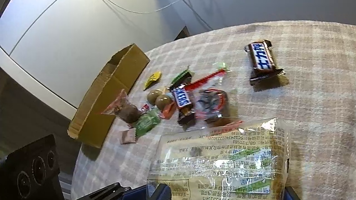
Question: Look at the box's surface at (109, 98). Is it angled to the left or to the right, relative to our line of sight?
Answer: to the right

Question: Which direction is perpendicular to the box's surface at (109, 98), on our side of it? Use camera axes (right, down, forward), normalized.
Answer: [0.74, 0.02, -0.67]

